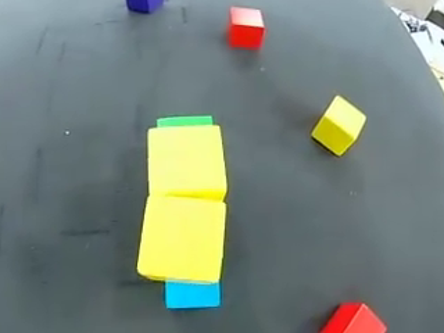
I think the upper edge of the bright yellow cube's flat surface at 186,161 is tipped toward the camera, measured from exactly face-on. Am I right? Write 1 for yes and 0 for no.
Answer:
0
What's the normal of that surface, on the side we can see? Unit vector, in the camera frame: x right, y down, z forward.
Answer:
x=0.09, y=-0.42, z=-0.90
